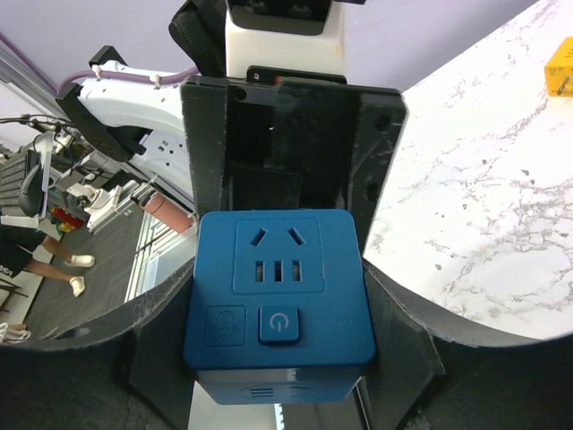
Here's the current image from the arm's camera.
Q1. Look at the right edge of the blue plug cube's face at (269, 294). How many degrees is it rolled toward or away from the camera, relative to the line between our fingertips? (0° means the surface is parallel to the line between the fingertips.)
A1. 0 degrees

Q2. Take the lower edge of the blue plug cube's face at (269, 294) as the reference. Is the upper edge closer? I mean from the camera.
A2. nope

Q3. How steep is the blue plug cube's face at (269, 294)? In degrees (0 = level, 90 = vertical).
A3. 36 degrees

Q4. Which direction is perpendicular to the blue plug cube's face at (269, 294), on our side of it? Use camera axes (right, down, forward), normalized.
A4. (0.01, -0.59, -0.81)

